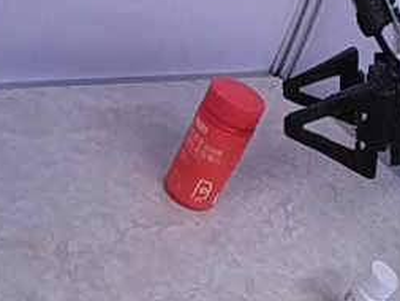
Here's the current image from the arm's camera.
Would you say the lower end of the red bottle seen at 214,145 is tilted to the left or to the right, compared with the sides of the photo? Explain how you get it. Ends: lower 184,205; upper 241,83
Result: left
